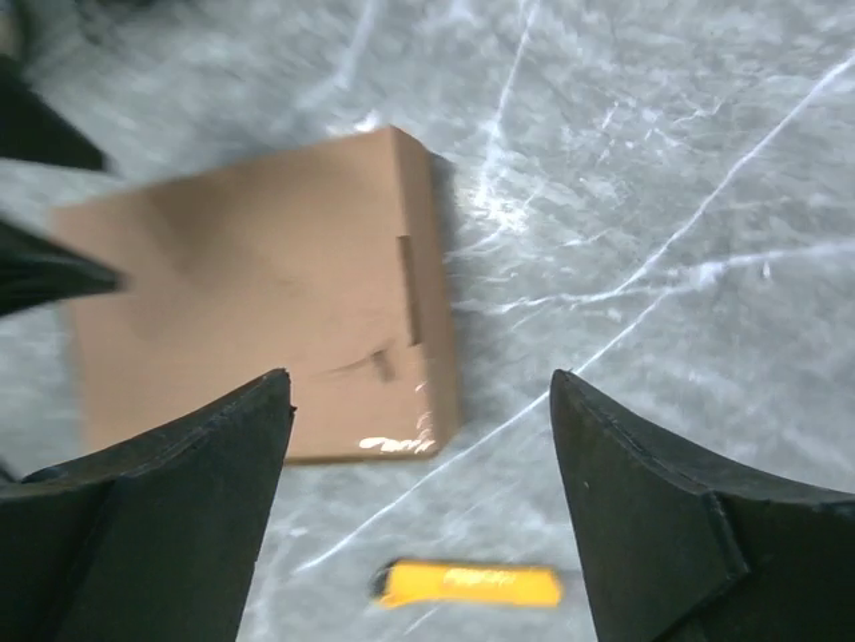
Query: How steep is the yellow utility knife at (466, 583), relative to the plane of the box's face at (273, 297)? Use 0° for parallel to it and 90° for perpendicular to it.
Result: 5 deg
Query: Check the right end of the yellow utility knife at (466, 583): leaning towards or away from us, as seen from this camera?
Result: Towards us
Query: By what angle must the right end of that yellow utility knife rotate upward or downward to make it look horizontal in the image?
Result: Turn it 3 deg upward
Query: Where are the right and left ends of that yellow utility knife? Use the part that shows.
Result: (561, 588) and (372, 579)
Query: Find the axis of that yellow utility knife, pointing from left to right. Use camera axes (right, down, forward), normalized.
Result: x=0.96, y=-0.08, z=-0.27
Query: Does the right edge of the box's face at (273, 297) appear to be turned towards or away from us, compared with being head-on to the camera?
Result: Towards us
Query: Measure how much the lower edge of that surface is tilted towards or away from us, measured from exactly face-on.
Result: 3 deg away from us
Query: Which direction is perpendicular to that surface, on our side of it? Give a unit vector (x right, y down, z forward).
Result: x=-0.34, y=0.08, z=-0.94
